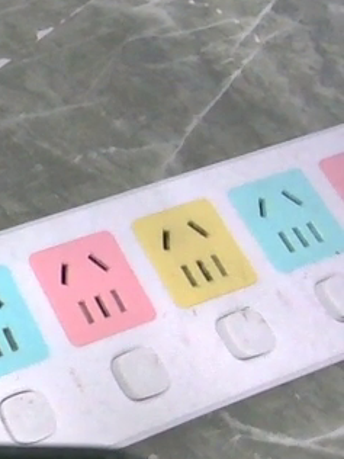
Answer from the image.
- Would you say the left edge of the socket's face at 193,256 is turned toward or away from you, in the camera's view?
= toward me
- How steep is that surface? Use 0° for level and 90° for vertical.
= 3 degrees
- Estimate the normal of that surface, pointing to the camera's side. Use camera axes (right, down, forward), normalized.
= (0.56, -0.37, -0.74)
